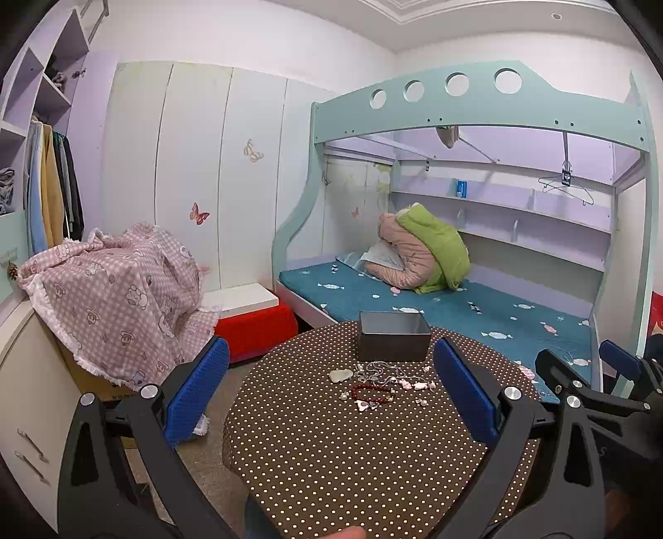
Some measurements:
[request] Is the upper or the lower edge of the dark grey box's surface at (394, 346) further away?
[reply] lower
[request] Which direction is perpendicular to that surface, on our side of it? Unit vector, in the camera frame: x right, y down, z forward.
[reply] [-0.05, 0.30, -0.95]
